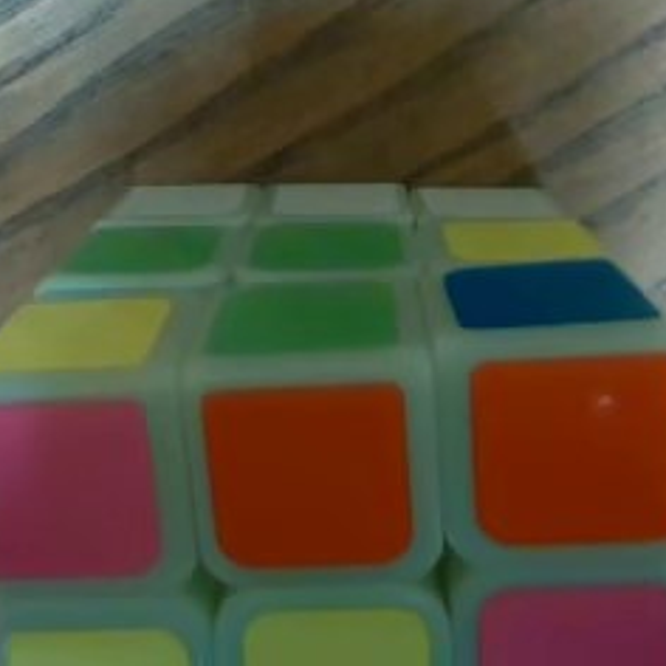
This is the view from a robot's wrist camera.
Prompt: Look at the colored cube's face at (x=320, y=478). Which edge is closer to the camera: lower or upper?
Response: the upper edge

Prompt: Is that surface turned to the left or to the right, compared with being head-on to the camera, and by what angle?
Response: 0°

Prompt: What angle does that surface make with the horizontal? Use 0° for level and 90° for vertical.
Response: 1°

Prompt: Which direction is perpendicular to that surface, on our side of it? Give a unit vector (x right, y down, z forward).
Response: x=0.01, y=0.36, z=-0.93

